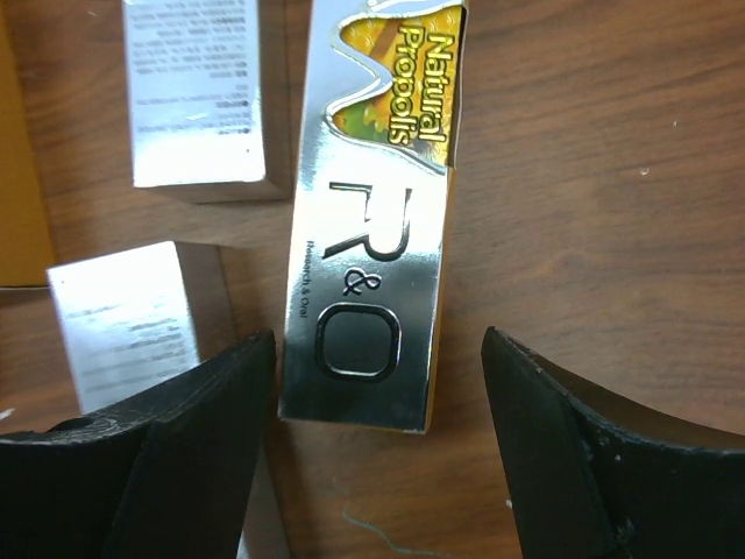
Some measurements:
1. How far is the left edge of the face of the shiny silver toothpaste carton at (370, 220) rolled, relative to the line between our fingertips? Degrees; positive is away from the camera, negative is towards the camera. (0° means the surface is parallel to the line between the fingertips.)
1
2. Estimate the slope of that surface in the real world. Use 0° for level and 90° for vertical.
2 deg
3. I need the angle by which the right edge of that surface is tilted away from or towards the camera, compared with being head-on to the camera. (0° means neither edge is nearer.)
towards the camera by 3 deg
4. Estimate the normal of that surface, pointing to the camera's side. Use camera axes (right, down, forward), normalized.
[-0.05, 0.01, -1.00]
